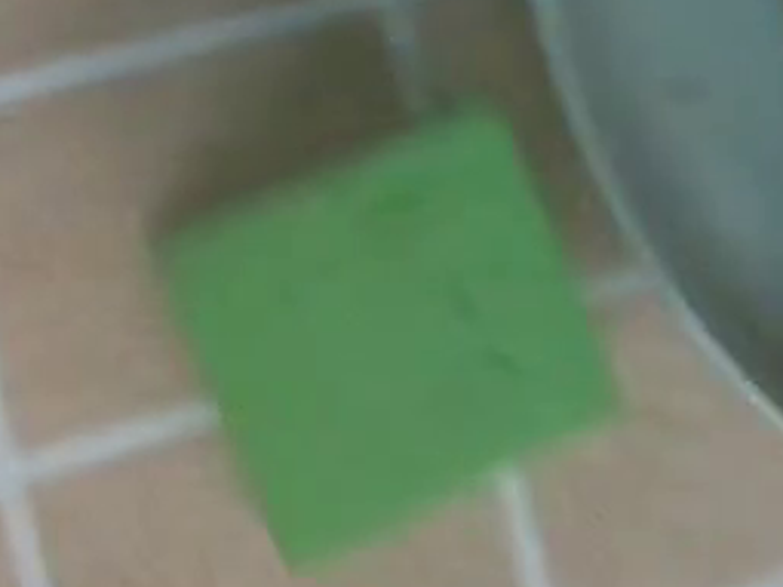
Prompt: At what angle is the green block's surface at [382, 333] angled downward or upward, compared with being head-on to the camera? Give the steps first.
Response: Normal (right, down, forward): (0.10, 0.11, -0.99)
Result: Downward by 7°

